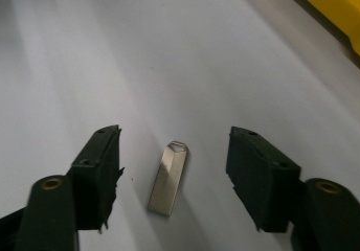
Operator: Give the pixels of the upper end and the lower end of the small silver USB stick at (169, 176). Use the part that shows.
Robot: (178, 141) and (158, 213)
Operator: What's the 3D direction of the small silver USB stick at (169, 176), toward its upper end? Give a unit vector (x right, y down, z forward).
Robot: x=0.25, y=-0.86, z=0.44
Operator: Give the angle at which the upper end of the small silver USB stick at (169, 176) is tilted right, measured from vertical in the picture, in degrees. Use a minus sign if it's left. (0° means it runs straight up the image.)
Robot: 16
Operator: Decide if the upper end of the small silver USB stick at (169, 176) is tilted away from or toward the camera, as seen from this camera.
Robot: away
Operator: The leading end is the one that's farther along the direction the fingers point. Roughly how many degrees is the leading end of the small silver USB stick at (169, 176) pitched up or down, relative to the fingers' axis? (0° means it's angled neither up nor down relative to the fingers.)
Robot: up by 47°
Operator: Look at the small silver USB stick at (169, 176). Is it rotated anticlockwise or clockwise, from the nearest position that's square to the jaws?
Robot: clockwise
